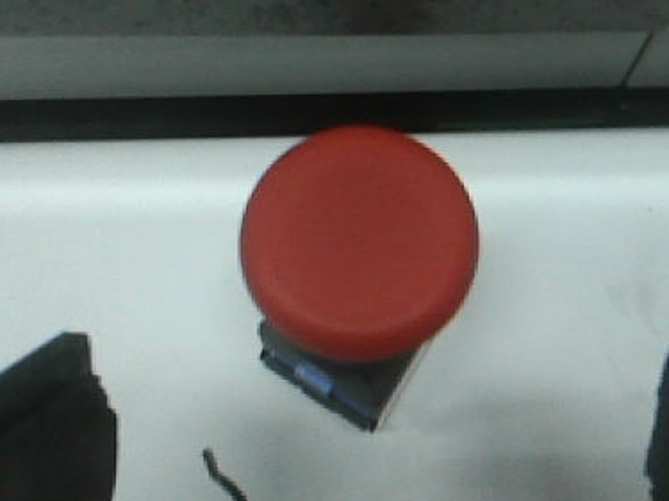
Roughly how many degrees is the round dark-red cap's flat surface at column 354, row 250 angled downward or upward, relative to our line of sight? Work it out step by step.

Normal (right, down, forward): [-0.05, -0.36, -0.93]
Result: upward by 21°

